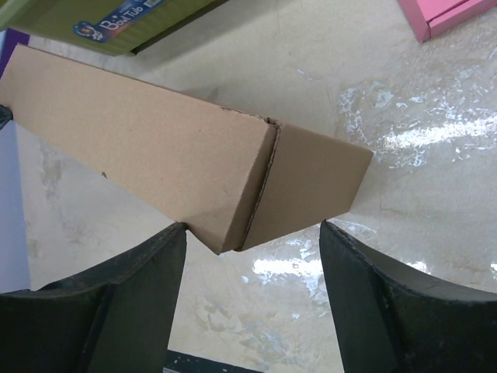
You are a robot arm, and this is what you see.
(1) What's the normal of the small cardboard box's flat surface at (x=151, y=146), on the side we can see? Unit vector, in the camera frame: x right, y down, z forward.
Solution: (-0.52, -0.08, -0.85)
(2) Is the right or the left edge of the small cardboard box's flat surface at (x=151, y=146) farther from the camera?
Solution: Left.
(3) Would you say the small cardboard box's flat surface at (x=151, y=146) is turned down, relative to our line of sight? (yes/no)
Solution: No.
